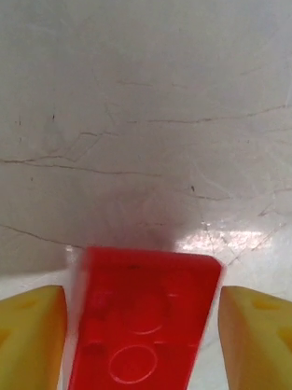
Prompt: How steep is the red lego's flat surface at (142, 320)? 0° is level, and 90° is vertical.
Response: 6 deg

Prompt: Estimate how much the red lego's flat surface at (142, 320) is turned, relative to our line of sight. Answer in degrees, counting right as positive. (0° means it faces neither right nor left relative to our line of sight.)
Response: 14

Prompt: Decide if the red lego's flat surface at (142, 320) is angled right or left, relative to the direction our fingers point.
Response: Right

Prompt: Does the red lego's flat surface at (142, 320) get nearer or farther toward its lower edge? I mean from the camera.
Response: Farther

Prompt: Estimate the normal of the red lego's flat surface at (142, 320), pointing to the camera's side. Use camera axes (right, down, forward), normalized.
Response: [0.21, 0.29, -0.93]

